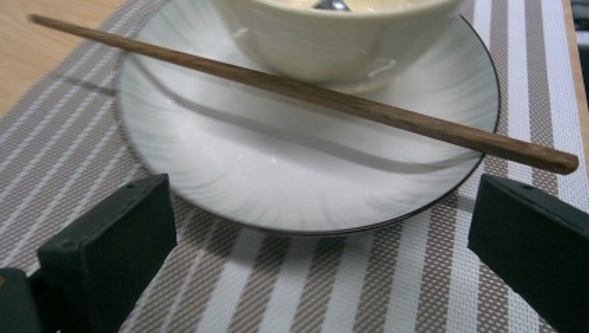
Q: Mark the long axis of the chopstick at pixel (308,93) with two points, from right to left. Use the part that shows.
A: (577,166) and (29,18)
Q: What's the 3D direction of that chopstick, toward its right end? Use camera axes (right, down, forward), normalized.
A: (0.94, 0.30, -0.18)
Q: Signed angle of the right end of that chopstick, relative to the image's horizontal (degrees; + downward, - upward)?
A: 15
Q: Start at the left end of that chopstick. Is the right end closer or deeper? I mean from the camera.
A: Closer
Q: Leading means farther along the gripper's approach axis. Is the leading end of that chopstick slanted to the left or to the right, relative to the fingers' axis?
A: To the left
